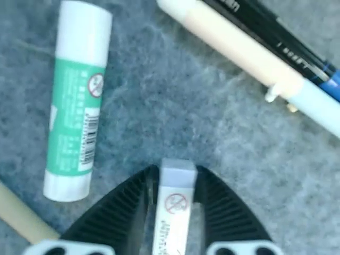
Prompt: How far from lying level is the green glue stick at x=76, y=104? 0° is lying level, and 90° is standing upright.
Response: 1 degree.

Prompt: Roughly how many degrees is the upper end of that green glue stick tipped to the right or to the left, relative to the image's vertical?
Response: 5 degrees right.

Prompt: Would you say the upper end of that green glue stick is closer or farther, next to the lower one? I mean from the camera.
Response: Closer.

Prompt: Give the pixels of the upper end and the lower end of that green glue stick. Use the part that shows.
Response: x=85, y=2 and x=68, y=201

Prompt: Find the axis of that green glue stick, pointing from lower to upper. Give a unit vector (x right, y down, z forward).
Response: [0.16, -0.97, -0.19]

